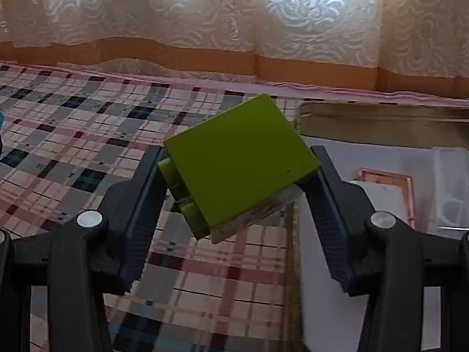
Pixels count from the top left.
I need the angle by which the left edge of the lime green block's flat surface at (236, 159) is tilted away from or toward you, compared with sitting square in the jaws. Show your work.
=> Normal (right, down, forward): (-0.01, -0.35, -0.94)
Line between the fingertips: (1.00, 0.00, 0.01)
Result: 1° away from me
